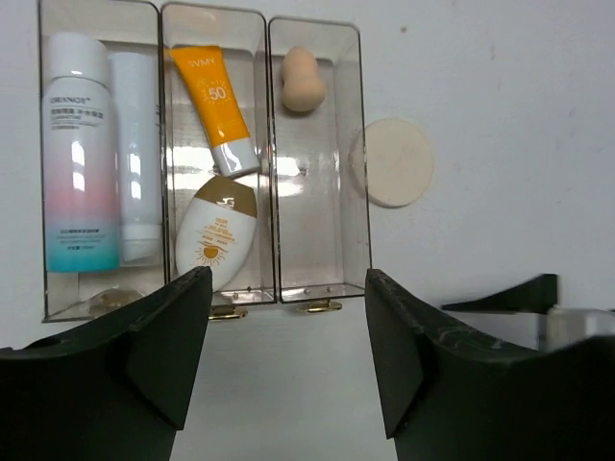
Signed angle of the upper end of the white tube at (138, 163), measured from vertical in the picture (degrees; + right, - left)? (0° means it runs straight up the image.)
-2
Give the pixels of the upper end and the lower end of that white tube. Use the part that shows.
(134, 53) and (142, 265)
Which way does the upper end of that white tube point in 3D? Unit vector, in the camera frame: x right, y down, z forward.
[-0.03, -1.00, -0.01]
